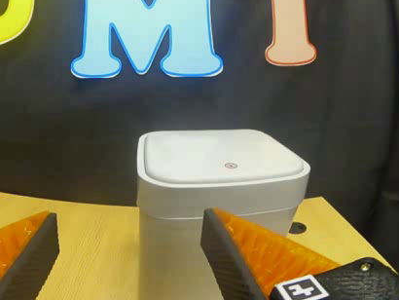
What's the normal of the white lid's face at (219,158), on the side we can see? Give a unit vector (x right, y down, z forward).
[0.05, -0.94, -0.35]
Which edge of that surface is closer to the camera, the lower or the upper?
The lower edge
